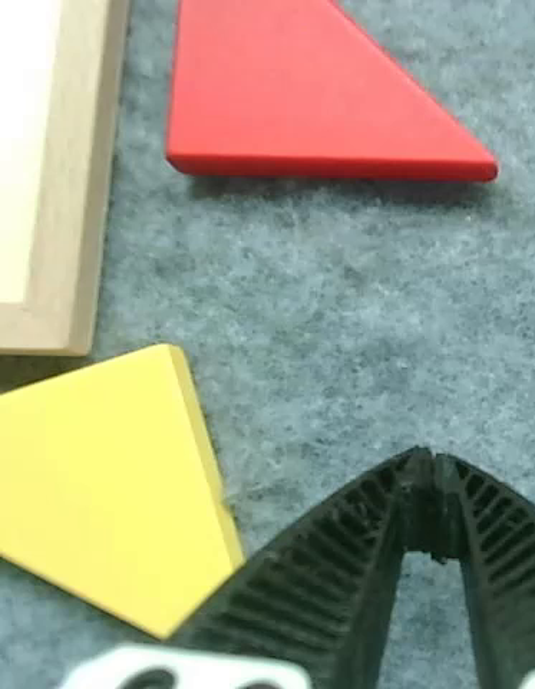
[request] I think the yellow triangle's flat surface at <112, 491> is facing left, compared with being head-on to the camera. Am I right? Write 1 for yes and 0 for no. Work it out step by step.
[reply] Normal (right, down, forward): [-0.25, -0.13, -0.96]
Result: 1
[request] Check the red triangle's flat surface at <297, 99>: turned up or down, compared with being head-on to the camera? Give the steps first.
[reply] Normal (right, down, forward): [-0.27, -0.15, -0.95]
Result: up
